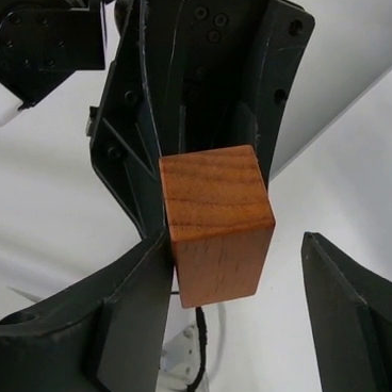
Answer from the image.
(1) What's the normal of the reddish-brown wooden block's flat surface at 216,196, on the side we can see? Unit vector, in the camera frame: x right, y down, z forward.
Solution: [-0.02, -0.52, -0.86]
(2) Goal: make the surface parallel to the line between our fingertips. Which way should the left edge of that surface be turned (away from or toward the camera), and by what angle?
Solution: Turn it away from the camera by 4°.
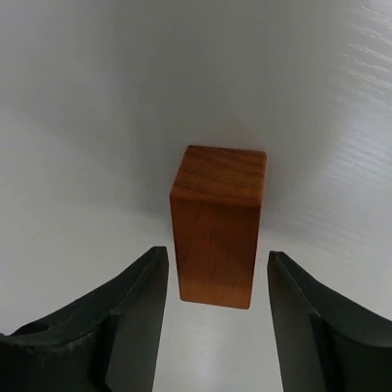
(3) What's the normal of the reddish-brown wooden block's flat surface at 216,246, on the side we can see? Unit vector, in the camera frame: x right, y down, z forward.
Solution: [-0.20, 0.63, -0.75]
